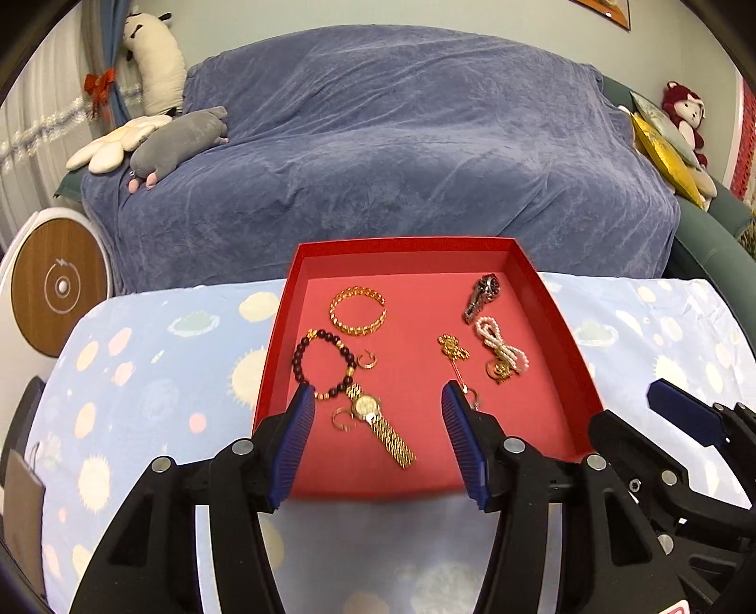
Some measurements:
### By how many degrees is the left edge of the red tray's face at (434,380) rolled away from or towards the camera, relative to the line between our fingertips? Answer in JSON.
{"direction": "away", "degrees": 2}

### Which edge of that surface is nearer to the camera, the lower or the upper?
lower

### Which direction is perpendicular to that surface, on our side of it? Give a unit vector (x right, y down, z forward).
(-0.03, -0.69, -0.72)

